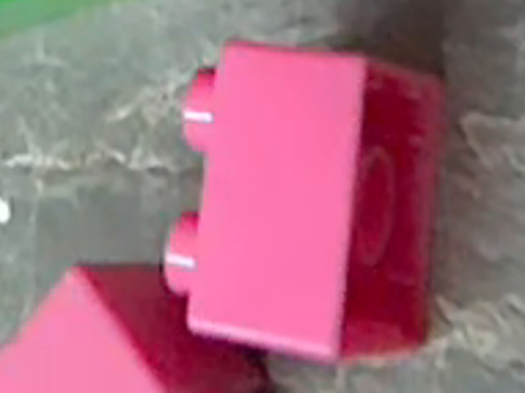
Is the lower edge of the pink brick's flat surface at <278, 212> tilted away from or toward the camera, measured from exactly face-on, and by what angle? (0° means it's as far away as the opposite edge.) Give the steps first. Normal (right, down, forward): x=-0.37, y=-0.04, z=-0.93
Result: Toward by 2 degrees.
